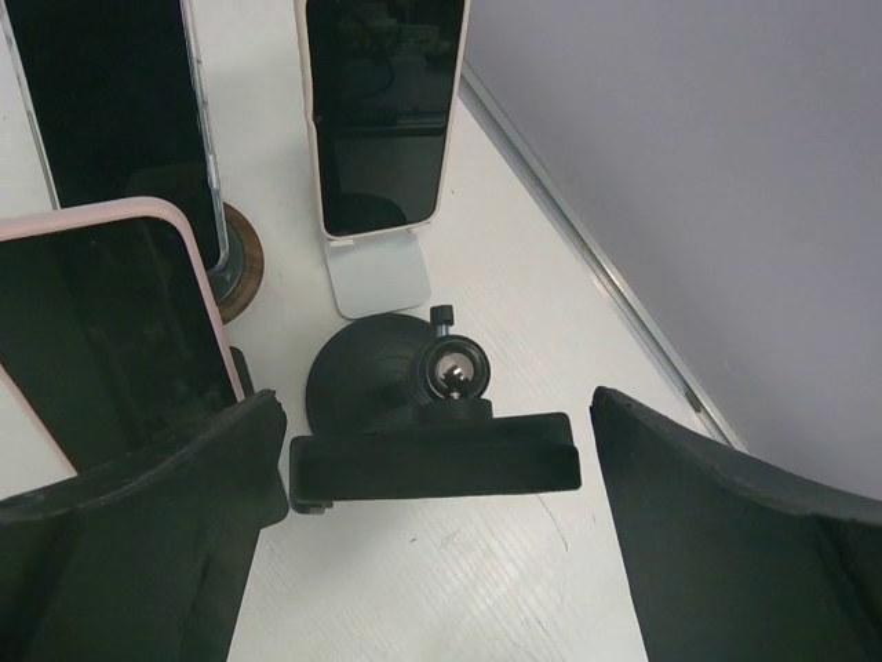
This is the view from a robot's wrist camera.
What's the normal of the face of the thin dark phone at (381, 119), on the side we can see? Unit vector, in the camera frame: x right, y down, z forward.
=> x=0.33, y=0.81, z=-0.48
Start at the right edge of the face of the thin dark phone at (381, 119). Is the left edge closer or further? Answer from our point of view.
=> closer
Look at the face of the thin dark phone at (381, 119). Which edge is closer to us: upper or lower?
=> upper
